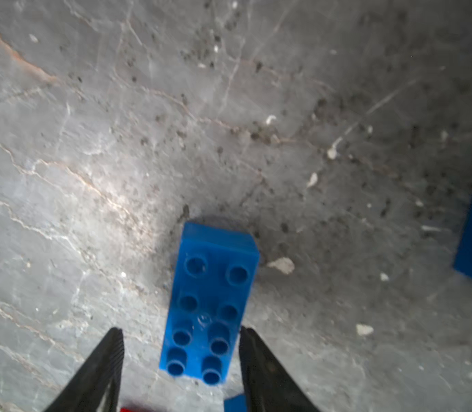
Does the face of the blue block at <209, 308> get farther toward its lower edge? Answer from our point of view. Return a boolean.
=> True
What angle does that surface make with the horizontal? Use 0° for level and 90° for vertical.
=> 2°.
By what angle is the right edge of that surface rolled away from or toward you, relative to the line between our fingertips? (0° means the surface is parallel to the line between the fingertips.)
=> Toward by 4°.
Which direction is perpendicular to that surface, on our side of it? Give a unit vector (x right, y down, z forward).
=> (0.14, 0.27, -0.95)
